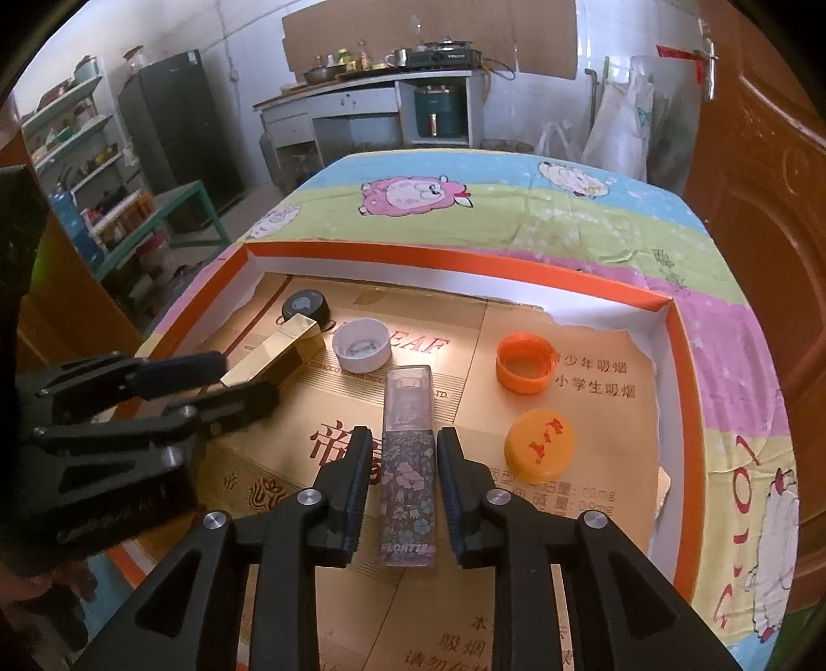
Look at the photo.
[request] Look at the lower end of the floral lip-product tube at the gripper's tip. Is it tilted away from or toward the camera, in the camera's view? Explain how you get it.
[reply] Ends: lower (405, 567); upper (409, 364)
Axis, upper to lower (right, down, forward): [-0.01, 0.78, -0.62]
Result: toward
